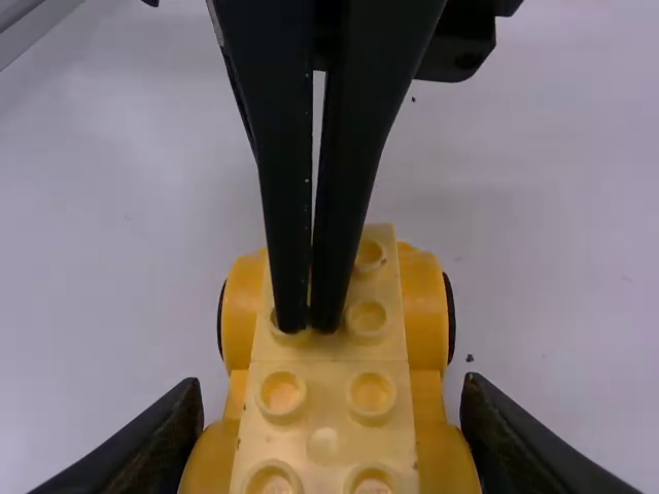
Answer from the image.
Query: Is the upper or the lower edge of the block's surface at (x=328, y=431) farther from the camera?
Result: upper
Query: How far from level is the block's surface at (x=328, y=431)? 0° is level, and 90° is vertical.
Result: 5 degrees
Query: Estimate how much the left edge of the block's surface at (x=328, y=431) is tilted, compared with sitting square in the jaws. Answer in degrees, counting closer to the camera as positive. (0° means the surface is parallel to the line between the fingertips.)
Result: -3
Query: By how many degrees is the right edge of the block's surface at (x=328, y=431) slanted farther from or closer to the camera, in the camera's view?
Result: 4 degrees closer
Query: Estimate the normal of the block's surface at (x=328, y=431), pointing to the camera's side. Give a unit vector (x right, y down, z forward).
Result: x=-0.07, y=-0.58, z=-0.81
